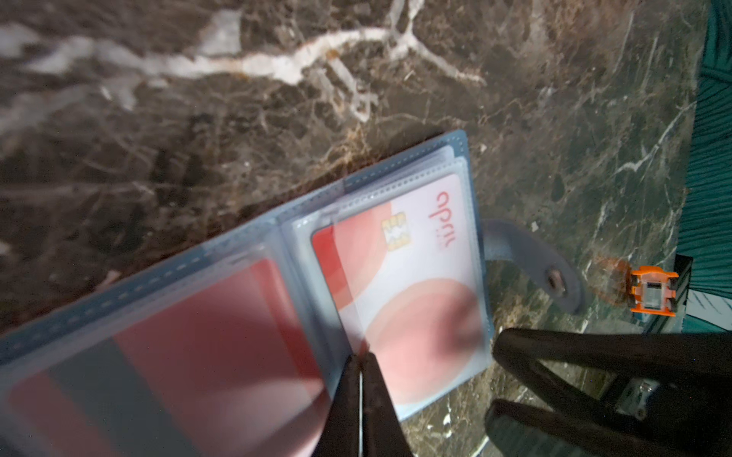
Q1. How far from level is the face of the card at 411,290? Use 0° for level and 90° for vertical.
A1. 9 deg.

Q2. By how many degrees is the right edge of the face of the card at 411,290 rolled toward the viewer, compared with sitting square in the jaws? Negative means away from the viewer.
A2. -20

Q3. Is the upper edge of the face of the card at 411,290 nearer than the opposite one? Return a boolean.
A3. True

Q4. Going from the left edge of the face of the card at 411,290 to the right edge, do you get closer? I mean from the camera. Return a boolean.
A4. False

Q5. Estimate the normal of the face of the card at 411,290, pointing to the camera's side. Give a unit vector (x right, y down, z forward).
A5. [0.37, 0.25, -0.89]

